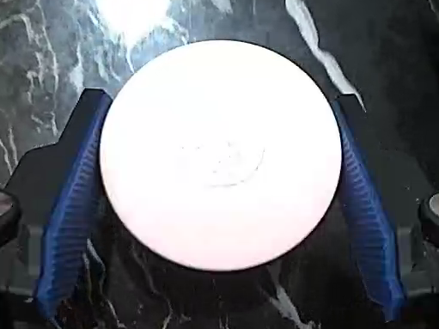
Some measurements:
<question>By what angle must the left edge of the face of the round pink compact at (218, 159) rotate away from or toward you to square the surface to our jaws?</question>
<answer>Turn it 1 deg away from me</answer>
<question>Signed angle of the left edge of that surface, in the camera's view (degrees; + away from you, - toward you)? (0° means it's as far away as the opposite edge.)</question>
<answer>-2</answer>
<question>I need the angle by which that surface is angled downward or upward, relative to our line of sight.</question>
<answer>6 deg upward</answer>
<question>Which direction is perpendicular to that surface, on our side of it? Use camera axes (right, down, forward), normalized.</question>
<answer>[0.04, -0.10, -0.99]</answer>
